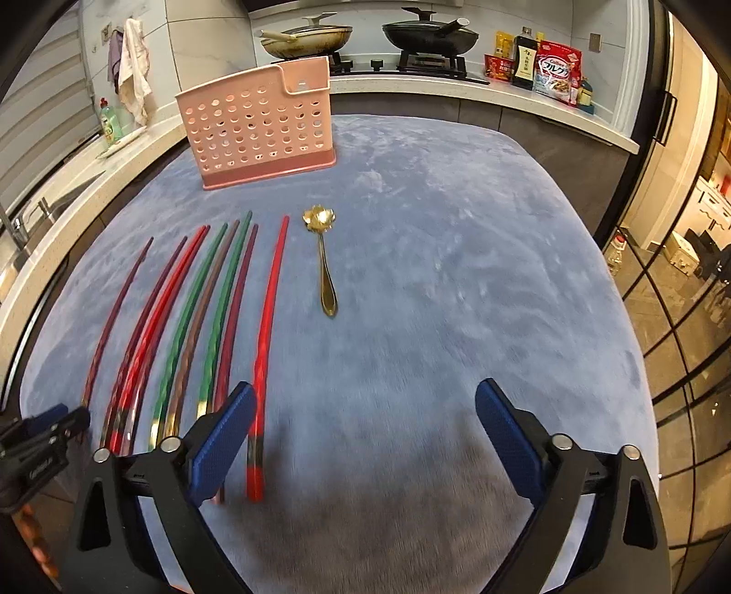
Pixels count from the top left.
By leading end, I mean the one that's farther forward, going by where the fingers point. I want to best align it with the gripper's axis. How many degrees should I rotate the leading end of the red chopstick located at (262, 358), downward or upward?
Turn it down by 39°.
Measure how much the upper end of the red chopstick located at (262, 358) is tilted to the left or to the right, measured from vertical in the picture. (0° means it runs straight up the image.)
Right by 6°.
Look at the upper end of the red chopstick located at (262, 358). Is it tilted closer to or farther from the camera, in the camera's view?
Farther.
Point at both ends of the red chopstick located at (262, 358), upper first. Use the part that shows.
(286, 215) and (256, 501)
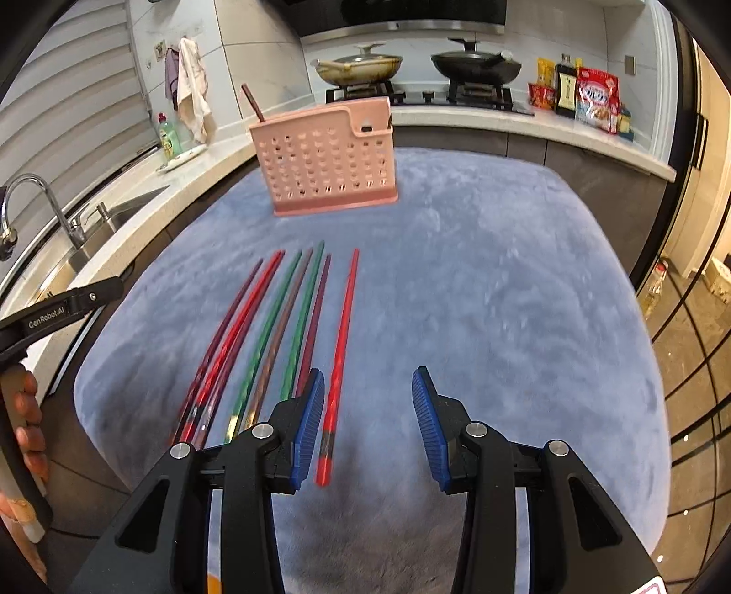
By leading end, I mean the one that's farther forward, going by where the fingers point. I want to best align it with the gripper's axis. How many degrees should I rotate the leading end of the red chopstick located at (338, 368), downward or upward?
Turn it down by 35°.
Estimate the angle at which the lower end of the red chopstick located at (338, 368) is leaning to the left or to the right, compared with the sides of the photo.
Left by 8°.
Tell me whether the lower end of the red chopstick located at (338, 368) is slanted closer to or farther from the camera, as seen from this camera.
Closer.
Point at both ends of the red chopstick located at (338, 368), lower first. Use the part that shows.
(322, 486) and (357, 248)
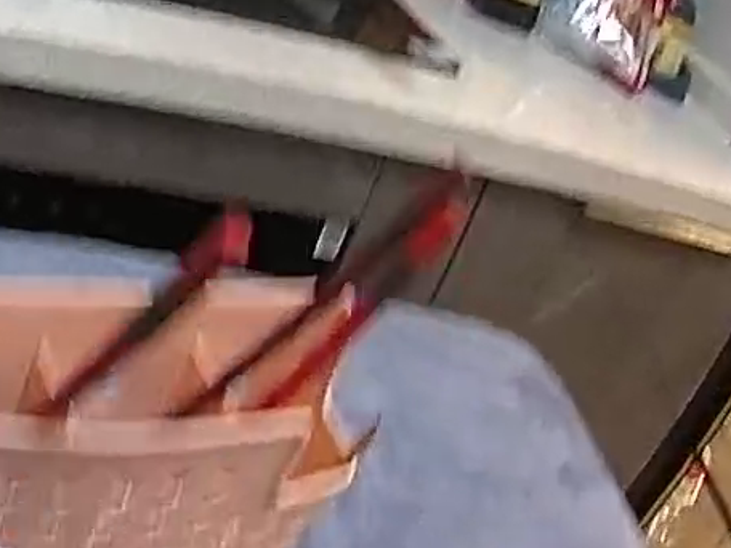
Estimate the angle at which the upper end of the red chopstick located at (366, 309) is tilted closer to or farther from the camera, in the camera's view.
Closer by 5°.
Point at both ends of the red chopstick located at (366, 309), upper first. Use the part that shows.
(463, 196) and (263, 416)
